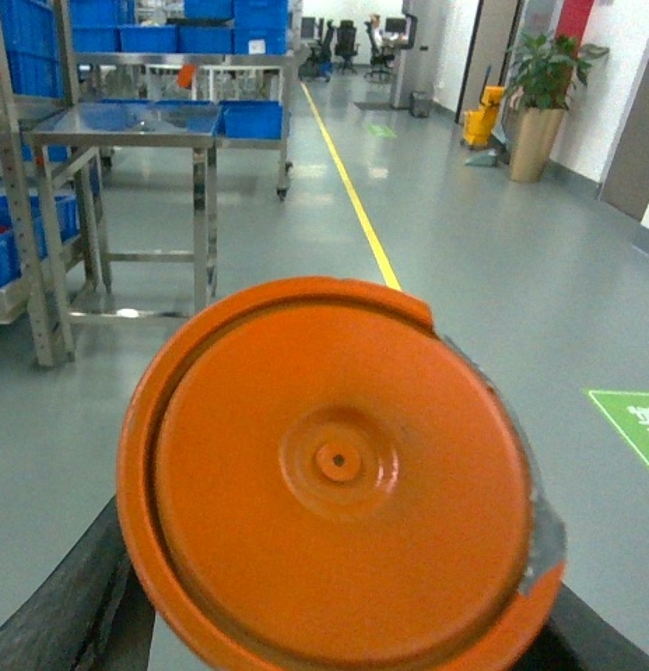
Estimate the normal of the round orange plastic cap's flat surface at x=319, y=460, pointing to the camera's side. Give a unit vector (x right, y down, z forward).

x=0.15, y=-0.06, z=-0.99

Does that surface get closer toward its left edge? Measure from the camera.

Yes

